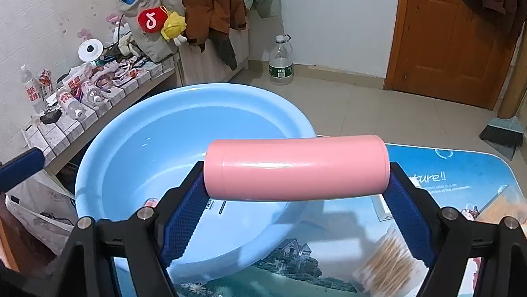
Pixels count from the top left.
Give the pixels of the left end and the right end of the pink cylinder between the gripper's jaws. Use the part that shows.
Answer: (x=203, y=169) and (x=389, y=164)
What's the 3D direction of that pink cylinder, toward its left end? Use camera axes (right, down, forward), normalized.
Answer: x=-0.99, y=0.01, z=0.13
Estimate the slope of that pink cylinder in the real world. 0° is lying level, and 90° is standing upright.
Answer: 2 deg.
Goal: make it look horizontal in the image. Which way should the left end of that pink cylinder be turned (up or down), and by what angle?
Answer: Turn it 1 deg up.
